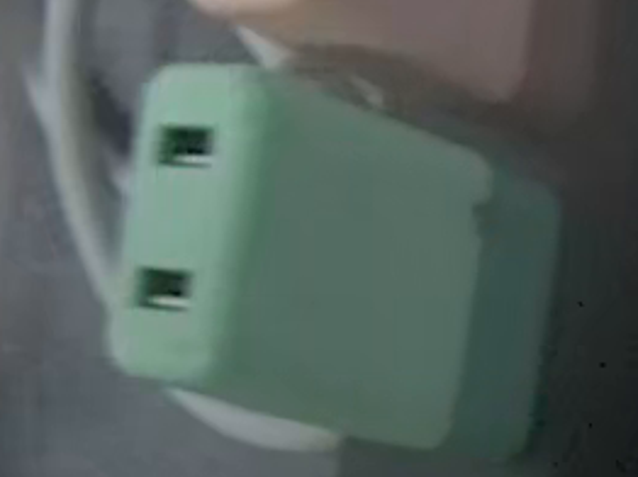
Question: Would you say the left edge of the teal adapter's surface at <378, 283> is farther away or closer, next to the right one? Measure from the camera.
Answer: Closer

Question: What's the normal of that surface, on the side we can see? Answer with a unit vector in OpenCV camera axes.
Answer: x=0.52, y=0.01, z=-0.86

